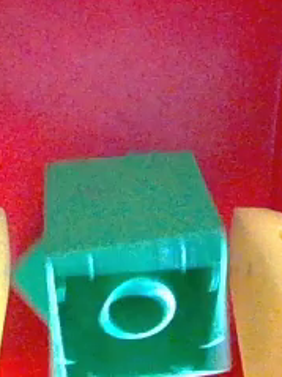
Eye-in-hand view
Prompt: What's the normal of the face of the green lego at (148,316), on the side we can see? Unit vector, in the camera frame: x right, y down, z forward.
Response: [0.16, 0.34, -0.93]

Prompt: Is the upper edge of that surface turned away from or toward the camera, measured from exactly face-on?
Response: Toward

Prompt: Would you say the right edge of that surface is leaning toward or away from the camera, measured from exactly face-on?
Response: Away

